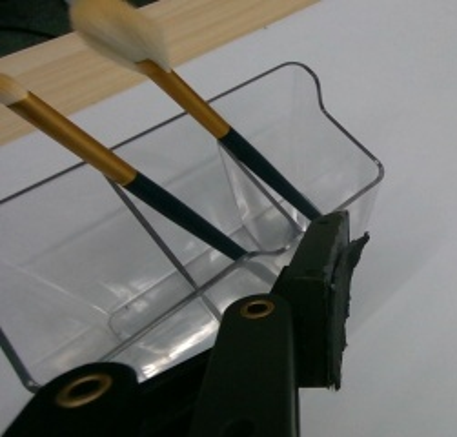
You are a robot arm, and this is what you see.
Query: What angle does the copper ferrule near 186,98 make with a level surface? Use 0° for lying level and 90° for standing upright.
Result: 59°
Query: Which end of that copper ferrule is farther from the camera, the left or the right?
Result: Right
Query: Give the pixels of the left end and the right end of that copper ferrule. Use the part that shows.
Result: 143,58 and 225,133
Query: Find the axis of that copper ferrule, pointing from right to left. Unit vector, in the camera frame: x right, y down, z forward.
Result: x=-0.63, y=-0.45, z=-0.63
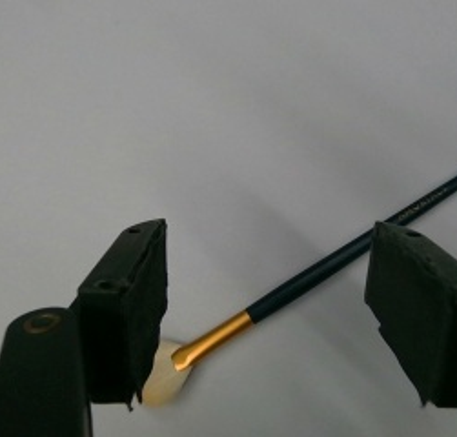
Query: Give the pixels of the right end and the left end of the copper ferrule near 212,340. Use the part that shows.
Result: 249,316 and 173,365
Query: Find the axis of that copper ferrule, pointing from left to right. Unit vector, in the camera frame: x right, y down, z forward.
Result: x=0.84, y=-0.54, z=-0.02
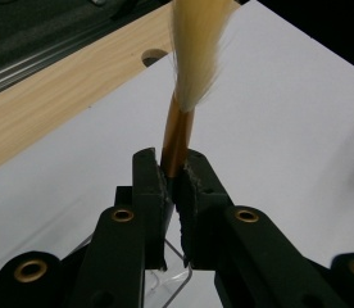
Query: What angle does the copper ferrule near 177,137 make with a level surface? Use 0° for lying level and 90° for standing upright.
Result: 62°
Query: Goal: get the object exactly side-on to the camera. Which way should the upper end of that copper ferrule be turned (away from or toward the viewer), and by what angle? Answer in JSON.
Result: {"turn": "away", "degrees": 30}
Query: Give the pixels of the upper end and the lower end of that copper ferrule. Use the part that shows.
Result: 183,95 and 171,178
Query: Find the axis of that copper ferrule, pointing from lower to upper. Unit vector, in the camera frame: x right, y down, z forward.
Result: x=0.13, y=-0.83, z=-0.55
